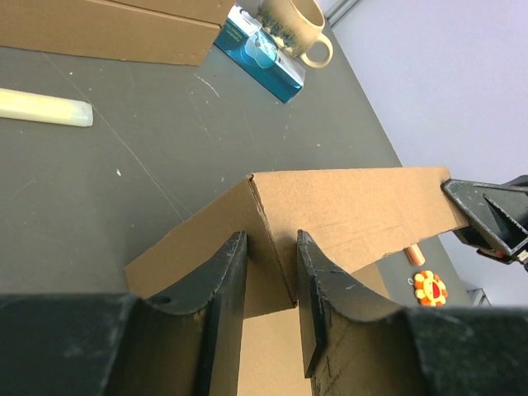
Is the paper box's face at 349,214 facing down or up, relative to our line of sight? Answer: Up.
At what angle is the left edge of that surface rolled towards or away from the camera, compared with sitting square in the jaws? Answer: Towards by 39°.
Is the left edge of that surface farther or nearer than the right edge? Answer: Nearer.
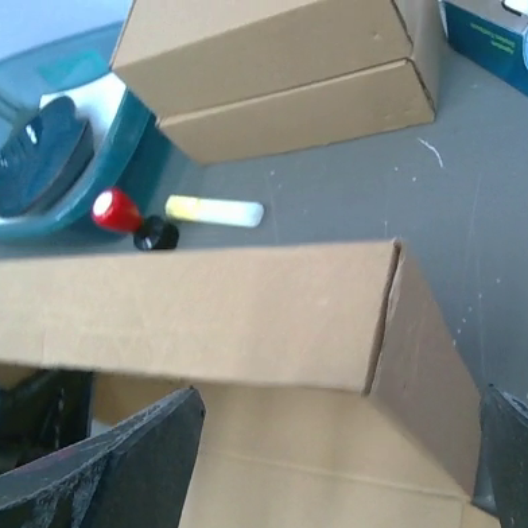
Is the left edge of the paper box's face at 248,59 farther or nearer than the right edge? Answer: Farther.
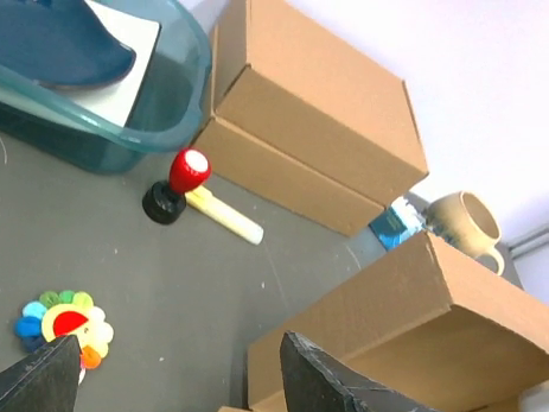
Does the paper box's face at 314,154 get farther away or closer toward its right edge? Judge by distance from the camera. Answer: Farther away.
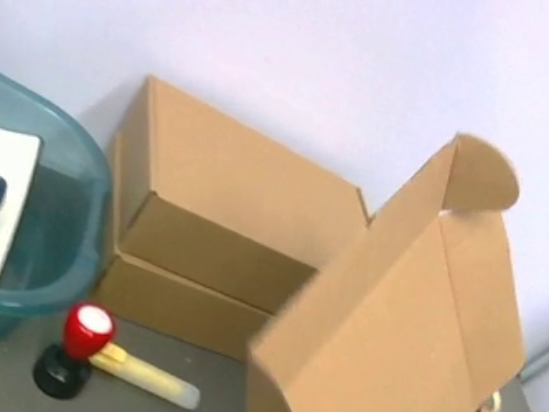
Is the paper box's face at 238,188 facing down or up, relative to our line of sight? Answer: Up.
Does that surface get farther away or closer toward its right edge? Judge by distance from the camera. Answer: Farther away.
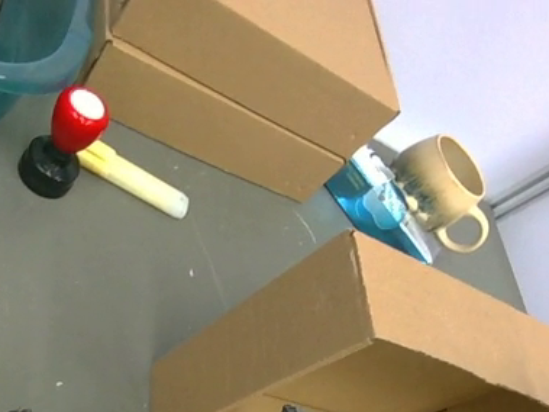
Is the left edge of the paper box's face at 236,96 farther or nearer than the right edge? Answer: Nearer.
